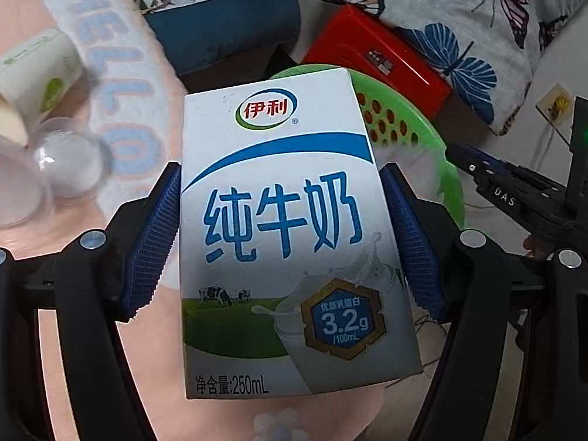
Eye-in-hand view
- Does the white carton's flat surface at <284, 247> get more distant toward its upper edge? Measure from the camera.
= Yes.
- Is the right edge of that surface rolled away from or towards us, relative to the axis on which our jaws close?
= Towards.
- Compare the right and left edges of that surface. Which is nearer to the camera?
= Right.
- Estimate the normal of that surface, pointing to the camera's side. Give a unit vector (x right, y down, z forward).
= (-0.11, -0.30, -0.95)
